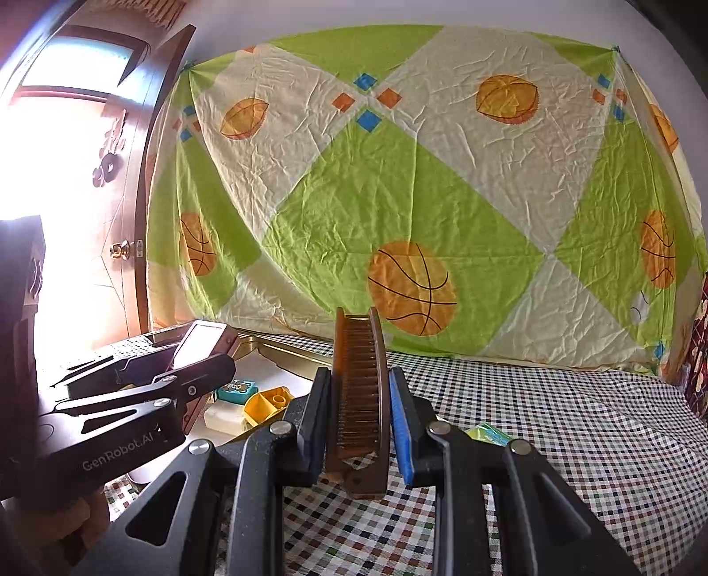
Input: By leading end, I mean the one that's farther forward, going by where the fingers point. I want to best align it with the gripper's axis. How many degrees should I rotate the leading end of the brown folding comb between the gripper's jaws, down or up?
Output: turn it down by 29 deg
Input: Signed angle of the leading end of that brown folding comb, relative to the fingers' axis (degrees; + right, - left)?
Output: 0
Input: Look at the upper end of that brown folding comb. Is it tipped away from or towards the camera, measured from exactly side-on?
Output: away
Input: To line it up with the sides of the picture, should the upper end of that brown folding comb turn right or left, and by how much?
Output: turn it right by 1 deg
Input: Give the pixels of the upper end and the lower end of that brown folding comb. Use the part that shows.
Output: x=359, y=307 and x=361, y=499
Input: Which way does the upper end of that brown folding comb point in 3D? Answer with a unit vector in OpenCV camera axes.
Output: x=0.01, y=-0.64, z=0.77
